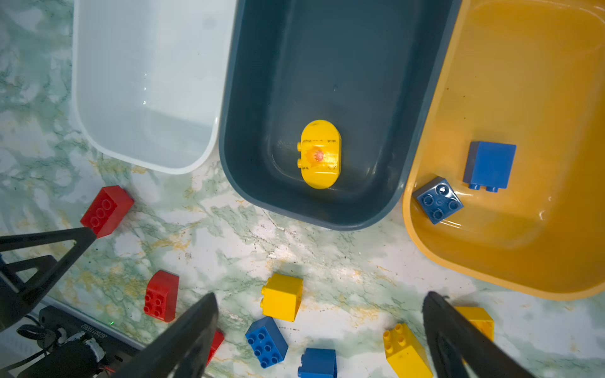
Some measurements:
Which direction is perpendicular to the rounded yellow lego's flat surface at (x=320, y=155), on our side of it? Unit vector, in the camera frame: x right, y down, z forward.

(-0.25, 0.14, -0.96)

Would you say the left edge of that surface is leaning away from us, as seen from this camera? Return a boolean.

True

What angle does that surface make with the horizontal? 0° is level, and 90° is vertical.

1 deg

